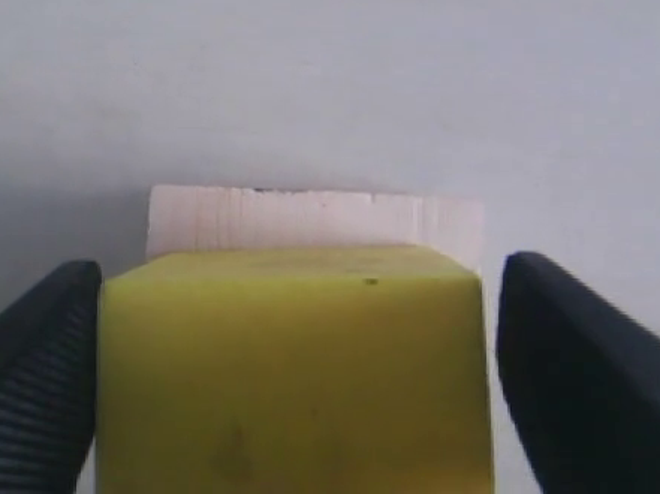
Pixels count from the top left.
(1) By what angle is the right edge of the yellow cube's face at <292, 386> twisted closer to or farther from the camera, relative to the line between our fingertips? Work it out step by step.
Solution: Normal (right, down, forward): x=0.05, y=0.04, z=-1.00
Line between the fingertips: x=1.00, y=0.01, z=0.07
Result: 1° closer to the camera
